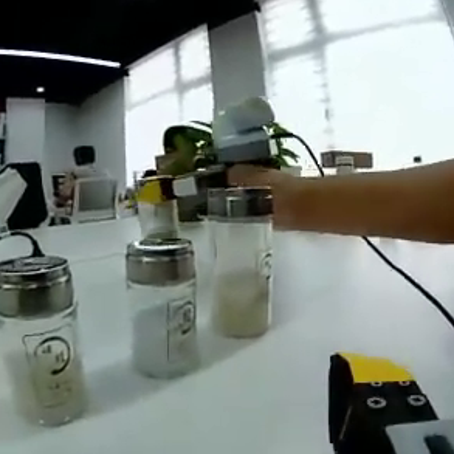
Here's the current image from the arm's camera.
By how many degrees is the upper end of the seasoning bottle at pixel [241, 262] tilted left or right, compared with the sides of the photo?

Left by 1 deg

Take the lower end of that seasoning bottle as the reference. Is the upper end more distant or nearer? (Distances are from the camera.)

Nearer

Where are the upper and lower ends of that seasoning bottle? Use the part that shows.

[239, 188] and [241, 336]

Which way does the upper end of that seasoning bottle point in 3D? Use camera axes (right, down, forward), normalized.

x=-0.04, y=-0.99, z=-0.12

